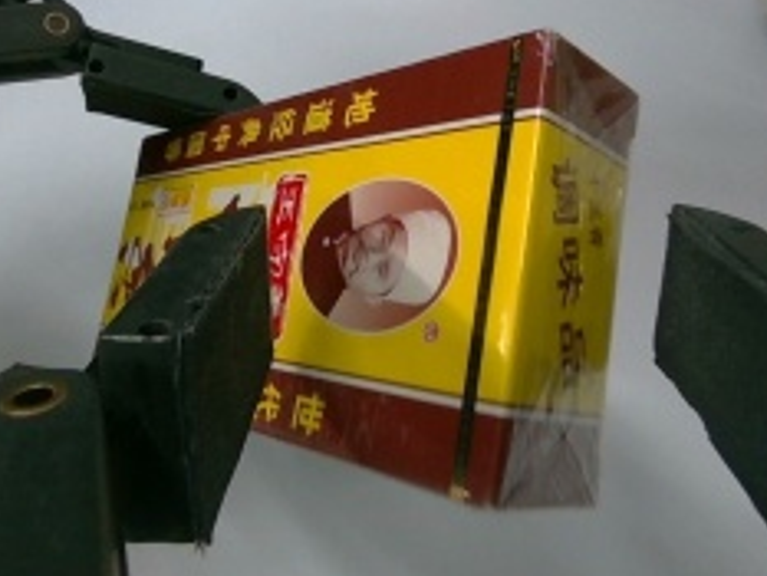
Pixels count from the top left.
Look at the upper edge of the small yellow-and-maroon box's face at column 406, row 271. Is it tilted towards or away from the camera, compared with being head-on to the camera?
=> Away from the camera.
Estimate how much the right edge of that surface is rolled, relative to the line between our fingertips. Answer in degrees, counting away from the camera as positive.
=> -45
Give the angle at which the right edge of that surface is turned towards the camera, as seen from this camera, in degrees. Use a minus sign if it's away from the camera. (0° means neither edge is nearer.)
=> 46
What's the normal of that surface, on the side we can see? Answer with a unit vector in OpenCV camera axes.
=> [-0.73, -0.16, -0.67]
